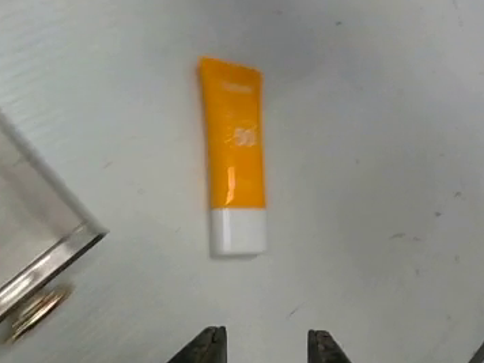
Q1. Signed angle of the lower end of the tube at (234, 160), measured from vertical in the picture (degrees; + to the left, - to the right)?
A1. -3

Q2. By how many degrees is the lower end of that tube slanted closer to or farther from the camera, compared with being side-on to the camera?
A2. Closer to the camera by 15 degrees.

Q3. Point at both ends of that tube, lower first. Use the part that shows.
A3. (239, 255) and (229, 57)

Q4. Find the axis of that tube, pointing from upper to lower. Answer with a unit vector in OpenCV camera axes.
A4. (0.04, 0.97, -0.22)

